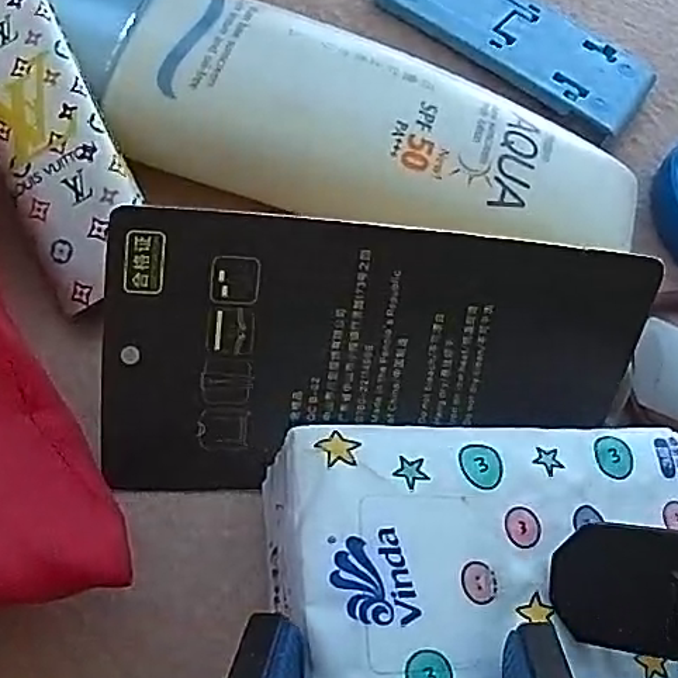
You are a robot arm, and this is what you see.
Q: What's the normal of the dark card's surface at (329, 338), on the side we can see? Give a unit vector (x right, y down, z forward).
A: (0.16, 0.36, -0.92)
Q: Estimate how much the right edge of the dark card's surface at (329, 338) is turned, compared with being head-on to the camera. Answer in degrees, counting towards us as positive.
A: -9
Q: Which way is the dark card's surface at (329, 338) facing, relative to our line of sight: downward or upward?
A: downward
